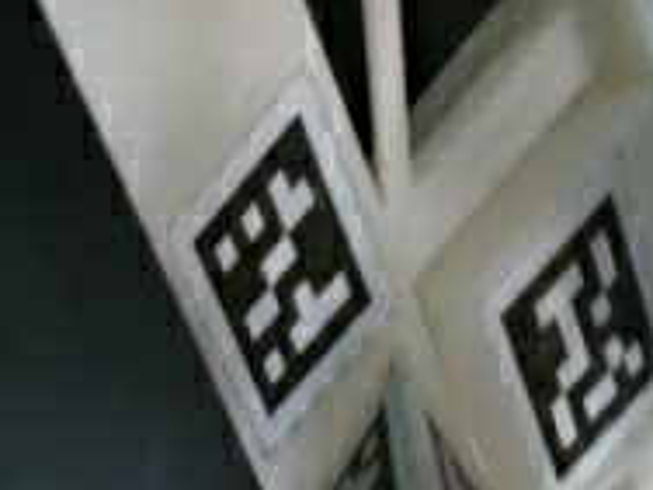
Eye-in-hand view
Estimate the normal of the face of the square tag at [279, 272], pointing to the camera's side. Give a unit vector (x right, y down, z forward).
x=0.05, y=0.24, z=-0.97

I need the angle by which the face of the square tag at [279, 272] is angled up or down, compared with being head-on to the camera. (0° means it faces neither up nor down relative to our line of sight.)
Down by 15°.

